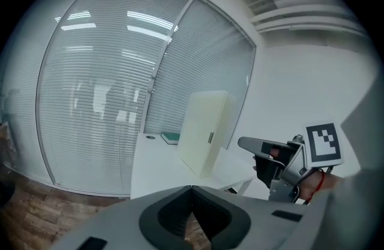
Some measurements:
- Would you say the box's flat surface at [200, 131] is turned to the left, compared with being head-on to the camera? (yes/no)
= yes
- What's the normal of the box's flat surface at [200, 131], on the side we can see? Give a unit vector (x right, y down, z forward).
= x=-0.81, y=-0.18, z=-0.56
